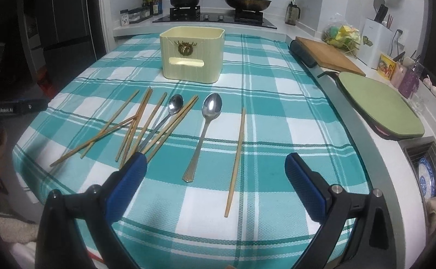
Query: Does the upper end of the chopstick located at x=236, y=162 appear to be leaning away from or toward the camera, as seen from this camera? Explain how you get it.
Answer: Ends: upper x=245, y=107; lower x=225, y=217
Axis, lower to upper (right, down, forward): (0.21, -0.72, 0.66)
Result: away from the camera
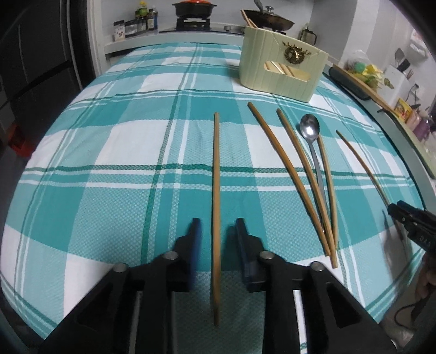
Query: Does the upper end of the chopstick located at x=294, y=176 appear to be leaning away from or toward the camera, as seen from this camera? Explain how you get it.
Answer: Ends: upper x=248, y=102; lower x=329, y=255
Axis, lower to upper (right, down, forward): (-0.22, -0.80, 0.55)
Result: away from the camera
